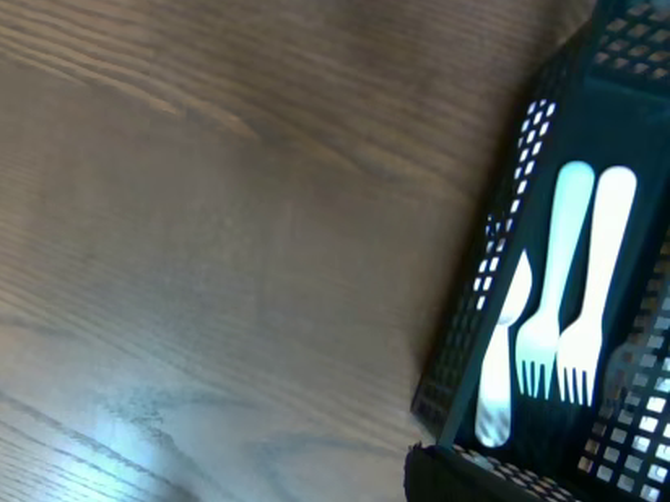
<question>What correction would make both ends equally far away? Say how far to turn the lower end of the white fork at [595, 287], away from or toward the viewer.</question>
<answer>turn it away from the viewer by 8 degrees</answer>
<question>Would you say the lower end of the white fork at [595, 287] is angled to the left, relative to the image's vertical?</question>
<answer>yes</answer>
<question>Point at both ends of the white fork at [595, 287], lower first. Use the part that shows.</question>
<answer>[570, 402] and [622, 166]</answer>
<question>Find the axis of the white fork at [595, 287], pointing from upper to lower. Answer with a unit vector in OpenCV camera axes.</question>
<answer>[-0.19, 0.97, -0.12]</answer>
